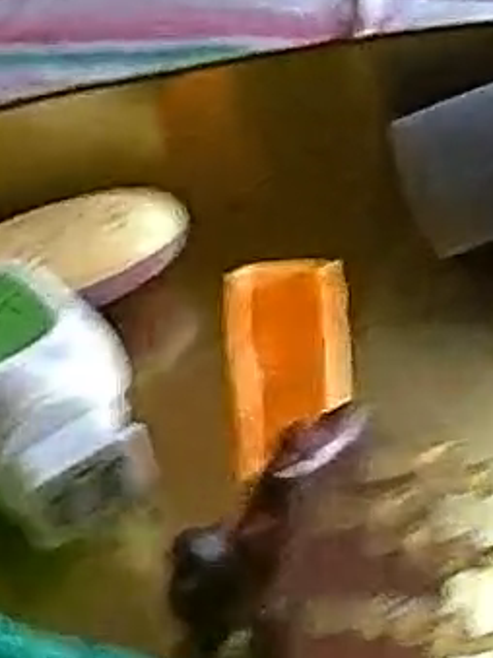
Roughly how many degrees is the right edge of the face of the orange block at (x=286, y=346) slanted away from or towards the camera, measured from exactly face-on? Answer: towards the camera by 2°
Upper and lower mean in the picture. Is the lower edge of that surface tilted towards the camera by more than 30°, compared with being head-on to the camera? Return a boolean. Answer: true
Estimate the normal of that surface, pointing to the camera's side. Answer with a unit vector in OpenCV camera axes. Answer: (-0.05, -0.71, -0.70)
